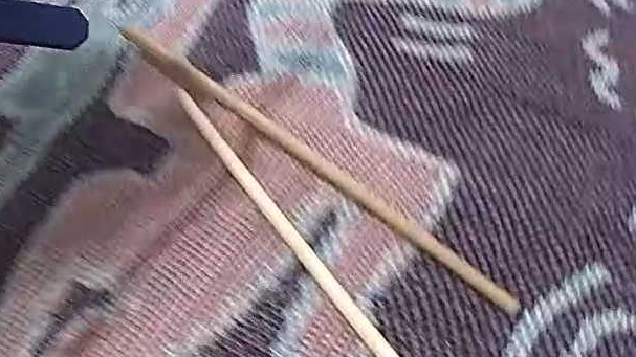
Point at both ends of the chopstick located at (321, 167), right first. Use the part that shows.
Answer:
(520, 310) and (121, 30)
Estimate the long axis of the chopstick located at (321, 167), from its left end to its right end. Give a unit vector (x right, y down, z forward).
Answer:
(0.68, 0.50, -0.53)
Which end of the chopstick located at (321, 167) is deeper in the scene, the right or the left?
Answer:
left
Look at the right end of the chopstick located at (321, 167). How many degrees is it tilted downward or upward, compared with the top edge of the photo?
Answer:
35° down
